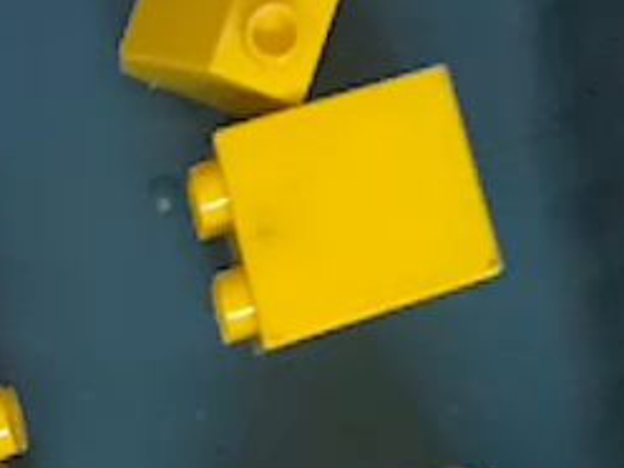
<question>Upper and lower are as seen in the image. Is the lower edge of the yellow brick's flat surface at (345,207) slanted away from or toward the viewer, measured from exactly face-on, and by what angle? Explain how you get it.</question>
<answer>Normal (right, down, forward): x=0.07, y=-0.09, z=-0.99
Result: toward the viewer by 6°</answer>
